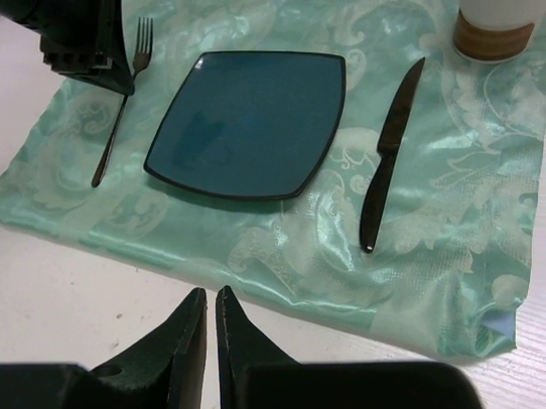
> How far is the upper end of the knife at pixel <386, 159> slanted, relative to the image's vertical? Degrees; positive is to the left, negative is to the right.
-15
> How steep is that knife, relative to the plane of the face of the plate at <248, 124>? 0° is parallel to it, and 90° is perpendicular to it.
1°
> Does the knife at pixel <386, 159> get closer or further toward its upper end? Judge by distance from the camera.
further
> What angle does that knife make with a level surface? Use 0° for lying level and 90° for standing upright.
1°
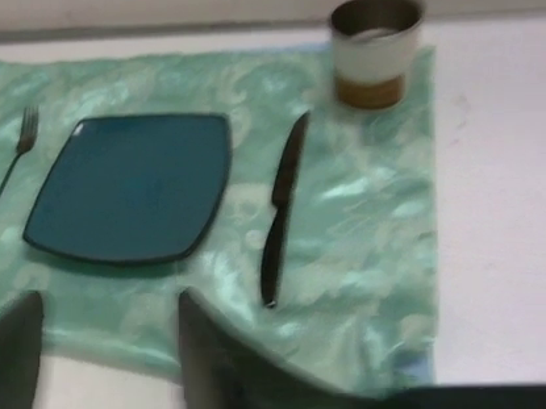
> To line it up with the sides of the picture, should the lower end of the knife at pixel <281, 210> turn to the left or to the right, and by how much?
turn it 10° to the right
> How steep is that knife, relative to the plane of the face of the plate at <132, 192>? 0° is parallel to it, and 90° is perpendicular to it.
1°
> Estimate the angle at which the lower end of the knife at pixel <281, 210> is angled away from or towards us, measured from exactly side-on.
39° towards us
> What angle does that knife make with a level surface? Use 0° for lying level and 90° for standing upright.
1°
